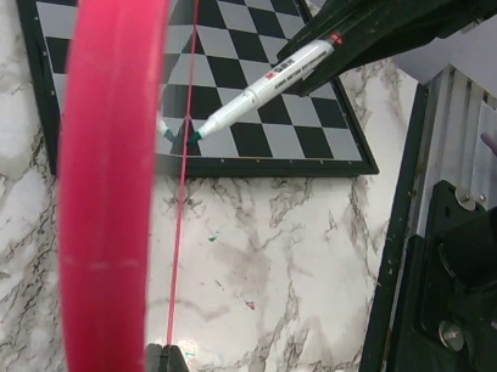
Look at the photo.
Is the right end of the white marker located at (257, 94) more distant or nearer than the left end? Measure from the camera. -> More distant.
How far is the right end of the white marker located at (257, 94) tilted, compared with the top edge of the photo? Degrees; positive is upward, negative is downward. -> 35
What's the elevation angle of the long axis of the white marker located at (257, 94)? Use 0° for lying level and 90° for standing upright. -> 22 deg.
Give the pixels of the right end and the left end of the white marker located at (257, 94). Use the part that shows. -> (331, 42) and (191, 141)
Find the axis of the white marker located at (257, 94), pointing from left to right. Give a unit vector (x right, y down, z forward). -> x=0.74, y=-0.54, z=0.40
